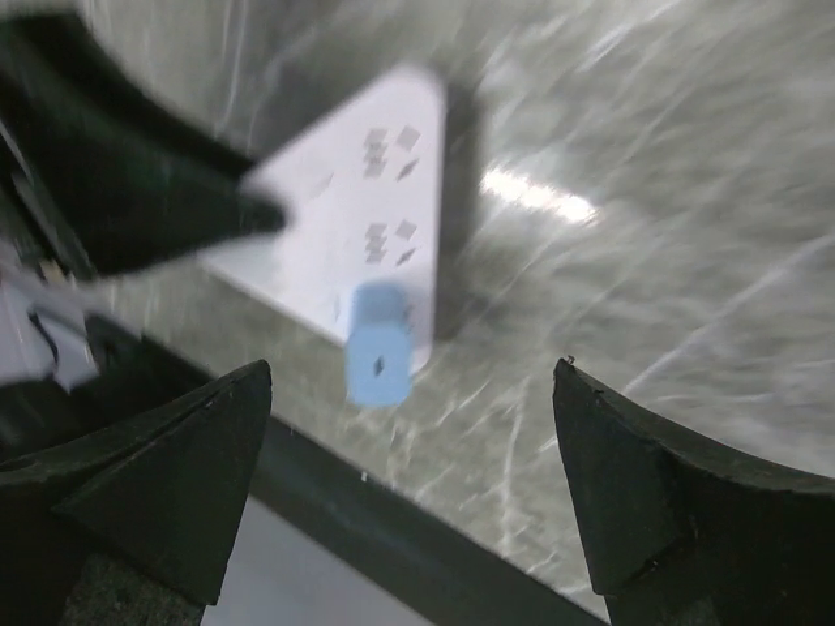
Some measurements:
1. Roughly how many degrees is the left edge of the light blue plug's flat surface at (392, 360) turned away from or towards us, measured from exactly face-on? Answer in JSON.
{"direction": "away", "degrees": 6}
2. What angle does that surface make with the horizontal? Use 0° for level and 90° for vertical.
29 degrees
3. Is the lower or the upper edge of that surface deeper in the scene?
Lower
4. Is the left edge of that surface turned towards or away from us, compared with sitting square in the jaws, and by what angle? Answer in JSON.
{"direction": "away", "degrees": 1}
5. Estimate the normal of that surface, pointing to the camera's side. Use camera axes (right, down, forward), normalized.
x=-0.04, y=0.37, z=-0.93
